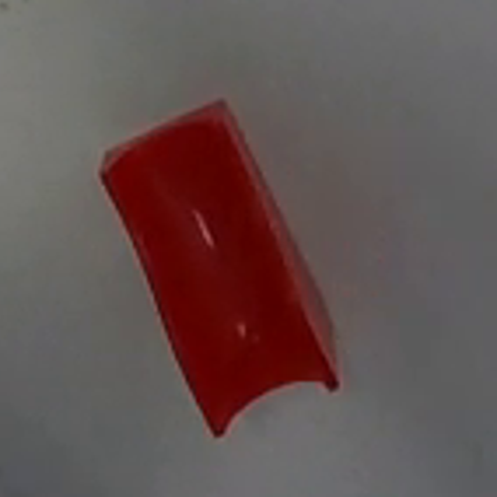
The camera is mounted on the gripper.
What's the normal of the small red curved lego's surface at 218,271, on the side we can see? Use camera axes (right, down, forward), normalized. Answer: [0.00, 0.13, -0.99]
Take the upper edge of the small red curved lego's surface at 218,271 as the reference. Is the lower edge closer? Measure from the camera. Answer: nope
